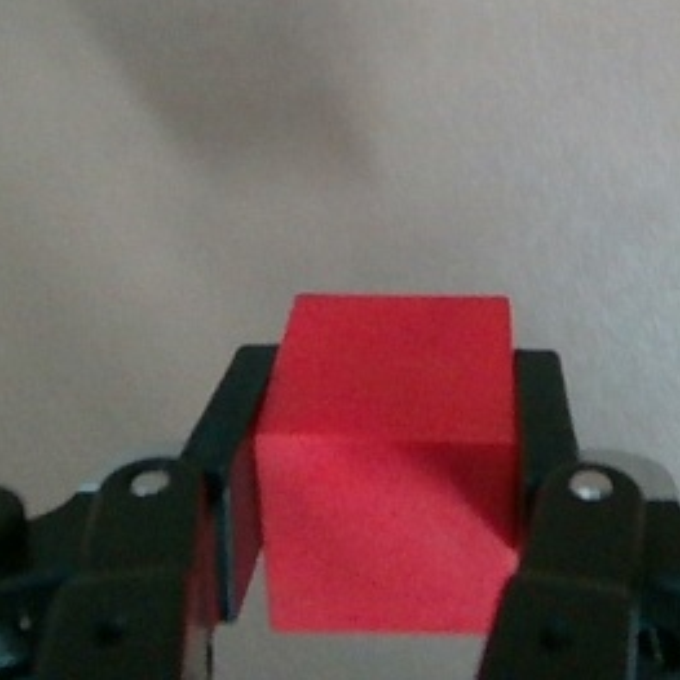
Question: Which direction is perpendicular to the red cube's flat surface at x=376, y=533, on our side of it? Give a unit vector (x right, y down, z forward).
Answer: x=-0.14, y=0.47, z=-0.87

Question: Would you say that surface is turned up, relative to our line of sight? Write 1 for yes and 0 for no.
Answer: 0

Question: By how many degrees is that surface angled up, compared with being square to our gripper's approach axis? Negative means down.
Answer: -8

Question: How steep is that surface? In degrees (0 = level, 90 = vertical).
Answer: 6 deg.

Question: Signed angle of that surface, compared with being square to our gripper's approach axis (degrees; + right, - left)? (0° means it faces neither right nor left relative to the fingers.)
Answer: -2

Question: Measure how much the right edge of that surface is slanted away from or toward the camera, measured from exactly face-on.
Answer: Toward by 7 deg.

